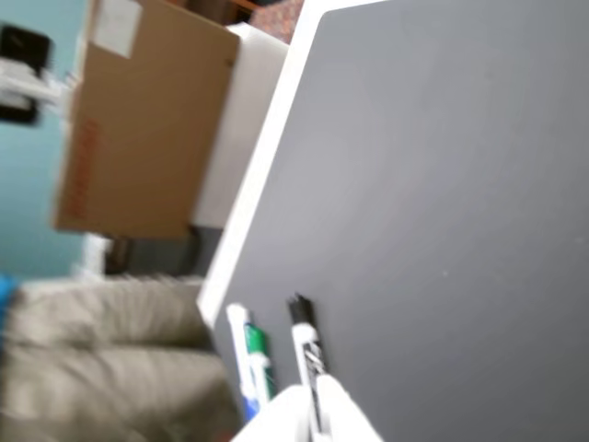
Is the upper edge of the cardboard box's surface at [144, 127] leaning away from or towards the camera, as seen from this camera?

towards

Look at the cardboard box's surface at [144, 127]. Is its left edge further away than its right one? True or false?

false

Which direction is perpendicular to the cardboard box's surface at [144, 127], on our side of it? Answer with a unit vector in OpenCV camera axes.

[0.57, 0.47, -0.67]

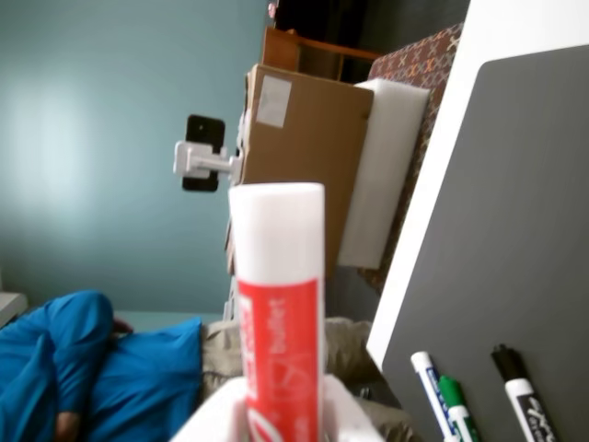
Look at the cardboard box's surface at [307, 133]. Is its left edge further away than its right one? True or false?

false

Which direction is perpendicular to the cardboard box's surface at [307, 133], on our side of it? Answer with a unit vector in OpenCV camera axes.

[0.26, 0.31, -0.91]

